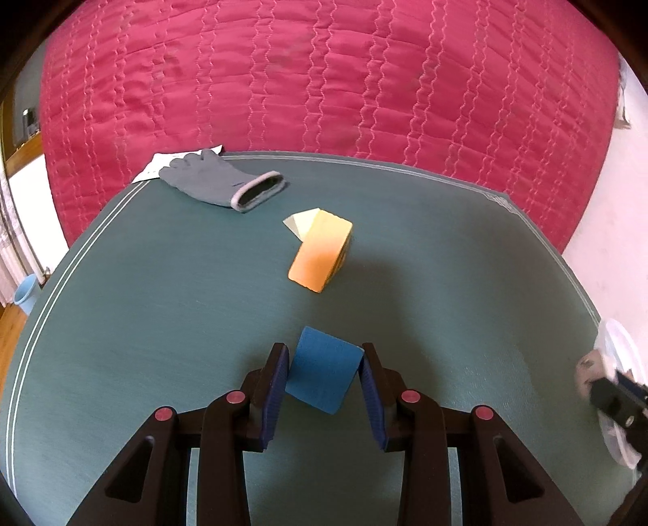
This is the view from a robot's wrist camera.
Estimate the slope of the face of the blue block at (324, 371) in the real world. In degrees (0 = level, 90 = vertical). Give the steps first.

Normal (right, down, forward): x=-0.30, y=-0.04, z=-0.95
Up: x=0.12, y=-0.73, z=-0.67
Result: 51°

